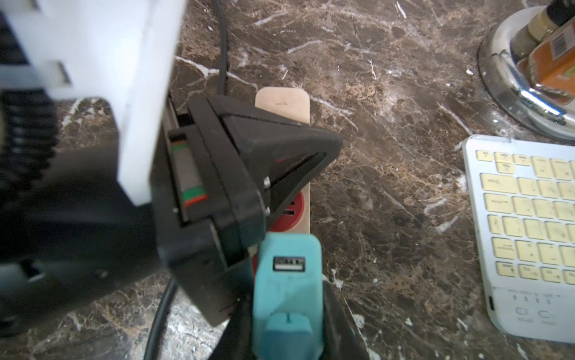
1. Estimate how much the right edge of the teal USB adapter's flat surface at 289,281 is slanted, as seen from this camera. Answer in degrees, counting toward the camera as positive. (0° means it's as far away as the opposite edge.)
-2
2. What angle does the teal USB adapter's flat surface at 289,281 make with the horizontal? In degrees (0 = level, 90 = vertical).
3°
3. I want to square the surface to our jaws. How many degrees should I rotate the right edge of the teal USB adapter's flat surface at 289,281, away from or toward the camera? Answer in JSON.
{"turn": "toward", "degrees": 1}
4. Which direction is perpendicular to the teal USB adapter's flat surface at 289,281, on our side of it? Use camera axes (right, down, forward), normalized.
[0.03, -0.35, -0.94]
